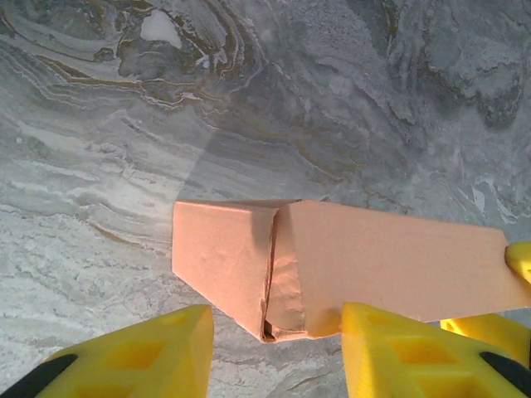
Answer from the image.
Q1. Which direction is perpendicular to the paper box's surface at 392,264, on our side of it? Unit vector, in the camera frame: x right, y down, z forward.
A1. (0.51, -0.25, -0.82)

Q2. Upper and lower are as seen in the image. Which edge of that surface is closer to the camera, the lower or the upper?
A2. Lower

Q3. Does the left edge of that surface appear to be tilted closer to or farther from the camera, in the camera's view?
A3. Closer

